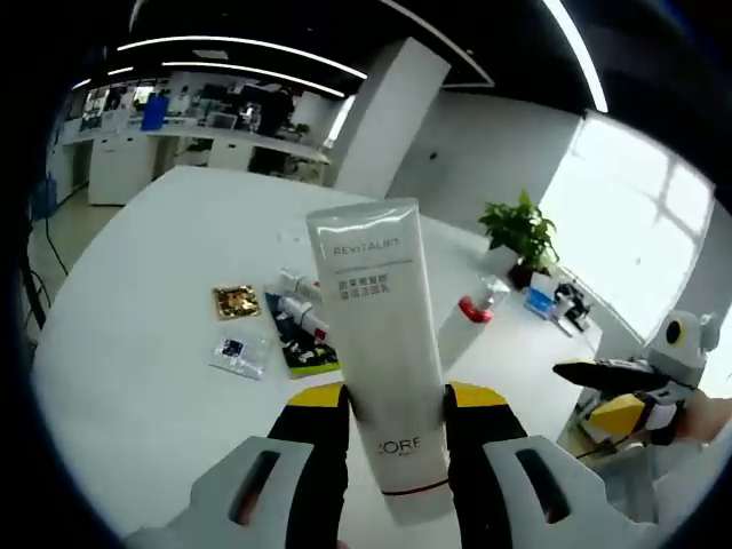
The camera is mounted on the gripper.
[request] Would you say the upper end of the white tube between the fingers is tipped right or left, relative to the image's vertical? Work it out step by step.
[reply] Ends: upper (364, 202); lower (416, 492)
Result: left
